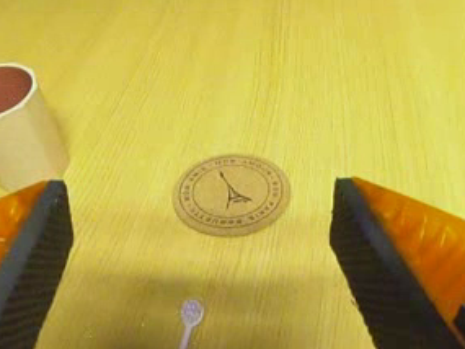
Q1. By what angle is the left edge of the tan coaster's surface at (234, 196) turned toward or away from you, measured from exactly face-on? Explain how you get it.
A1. Normal (right, down, forward): x=-0.07, y=-0.61, z=-0.79
Result: 4° away from me

